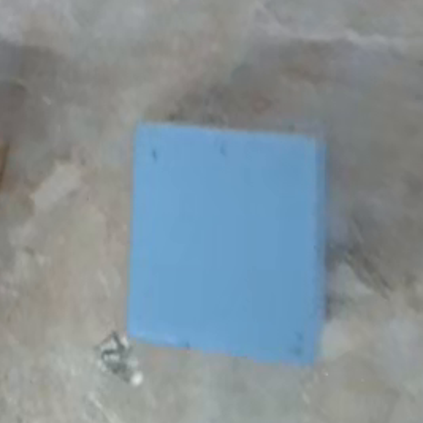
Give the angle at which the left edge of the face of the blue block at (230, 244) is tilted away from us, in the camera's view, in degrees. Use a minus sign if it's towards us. 6
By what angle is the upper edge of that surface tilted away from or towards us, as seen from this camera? 5 degrees towards.
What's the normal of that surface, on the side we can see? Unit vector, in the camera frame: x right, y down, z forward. x=-0.12, y=0.06, z=-0.99
